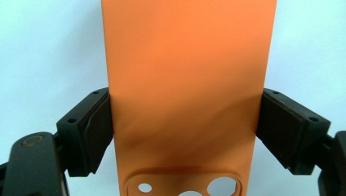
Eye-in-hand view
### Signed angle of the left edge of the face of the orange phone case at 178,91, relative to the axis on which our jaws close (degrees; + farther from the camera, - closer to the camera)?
0

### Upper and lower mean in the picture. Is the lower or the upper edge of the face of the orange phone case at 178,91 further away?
lower

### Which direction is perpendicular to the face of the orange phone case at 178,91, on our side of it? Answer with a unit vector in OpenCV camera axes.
x=0.00, y=0.27, z=-0.96

